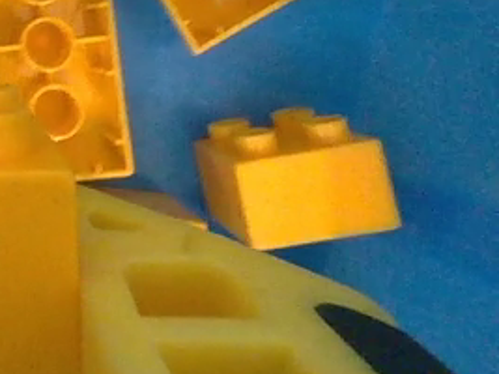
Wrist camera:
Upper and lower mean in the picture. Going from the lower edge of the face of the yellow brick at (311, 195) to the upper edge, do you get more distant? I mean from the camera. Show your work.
Normal (right, down, forward): (0.32, 0.21, -0.92)
Result: No.
